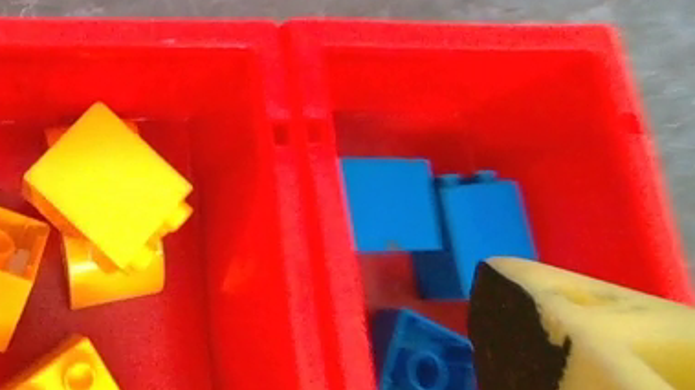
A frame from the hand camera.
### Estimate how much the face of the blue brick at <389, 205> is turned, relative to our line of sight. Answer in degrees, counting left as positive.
-29

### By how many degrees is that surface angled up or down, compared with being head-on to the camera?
9 deg up

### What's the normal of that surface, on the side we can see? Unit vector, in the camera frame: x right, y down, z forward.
[0.44, -0.14, -0.89]

